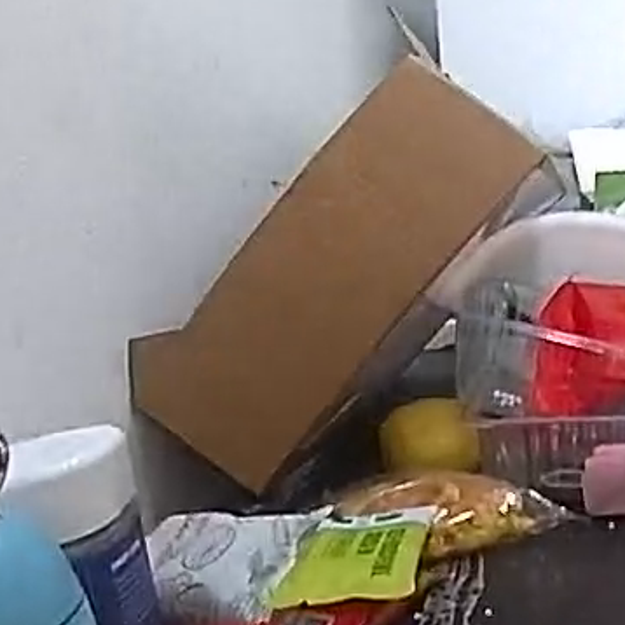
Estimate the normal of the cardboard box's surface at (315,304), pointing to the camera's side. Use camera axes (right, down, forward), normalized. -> x=-0.21, y=0.09, z=-0.97
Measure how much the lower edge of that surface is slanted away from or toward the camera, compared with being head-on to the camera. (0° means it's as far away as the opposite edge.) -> away by 5 degrees
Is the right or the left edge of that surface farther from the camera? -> left
